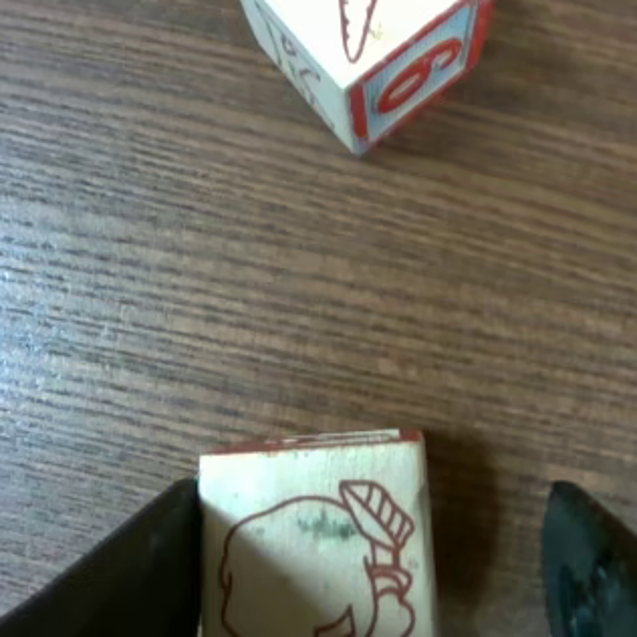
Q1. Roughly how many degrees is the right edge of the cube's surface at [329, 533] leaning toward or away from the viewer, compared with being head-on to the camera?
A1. Toward by 4°

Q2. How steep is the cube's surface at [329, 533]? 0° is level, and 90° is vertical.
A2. 2°

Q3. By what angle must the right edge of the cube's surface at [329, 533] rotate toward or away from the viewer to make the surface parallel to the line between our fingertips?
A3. 0°

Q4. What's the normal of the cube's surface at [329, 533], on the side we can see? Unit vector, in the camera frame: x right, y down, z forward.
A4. [-0.09, -0.13, -0.99]

